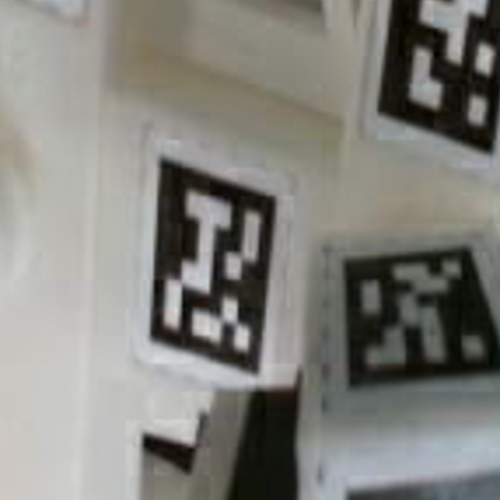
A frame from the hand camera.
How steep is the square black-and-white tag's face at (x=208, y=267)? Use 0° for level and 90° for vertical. 1 degree
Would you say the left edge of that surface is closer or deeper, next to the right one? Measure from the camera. deeper
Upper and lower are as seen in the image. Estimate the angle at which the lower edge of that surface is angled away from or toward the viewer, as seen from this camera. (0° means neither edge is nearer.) 24 degrees away from the viewer
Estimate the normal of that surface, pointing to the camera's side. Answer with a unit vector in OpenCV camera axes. (-0.23, 0.38, -0.89)
